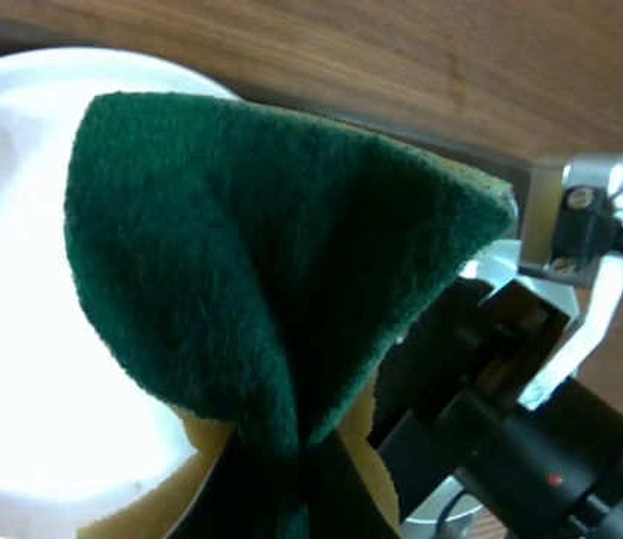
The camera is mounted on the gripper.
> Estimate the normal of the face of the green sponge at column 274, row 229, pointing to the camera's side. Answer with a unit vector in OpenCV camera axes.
x=0.00, y=-0.02, z=-1.00
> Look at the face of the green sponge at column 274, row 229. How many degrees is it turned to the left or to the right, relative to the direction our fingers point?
3 degrees left.
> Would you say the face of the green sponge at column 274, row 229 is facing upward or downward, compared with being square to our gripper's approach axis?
Up.
